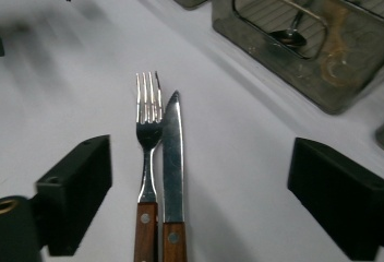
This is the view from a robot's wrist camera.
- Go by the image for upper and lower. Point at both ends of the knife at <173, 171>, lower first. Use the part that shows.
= <174, 261> and <172, 91>
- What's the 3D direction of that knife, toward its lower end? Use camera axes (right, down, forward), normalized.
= x=0.05, y=0.83, z=-0.55
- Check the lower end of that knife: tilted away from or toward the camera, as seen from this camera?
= toward
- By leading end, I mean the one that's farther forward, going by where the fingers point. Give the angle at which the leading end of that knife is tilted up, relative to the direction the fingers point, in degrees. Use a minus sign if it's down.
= 39
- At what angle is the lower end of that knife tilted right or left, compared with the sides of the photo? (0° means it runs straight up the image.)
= 1 degree right
